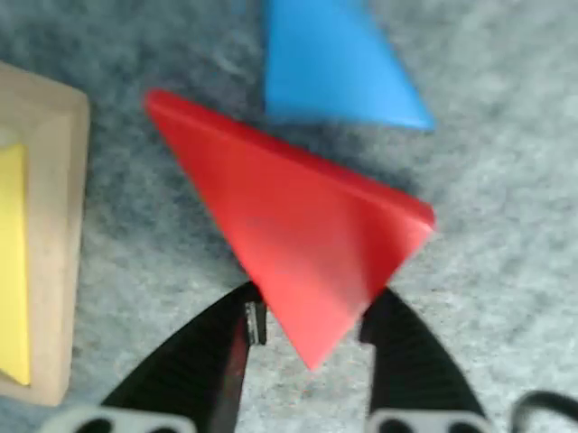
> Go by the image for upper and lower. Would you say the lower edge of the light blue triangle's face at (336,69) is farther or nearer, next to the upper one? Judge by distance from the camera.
farther
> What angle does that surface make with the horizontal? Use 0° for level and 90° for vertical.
1°
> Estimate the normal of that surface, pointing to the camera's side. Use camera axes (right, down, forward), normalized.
(-0.10, 0.56, -0.82)
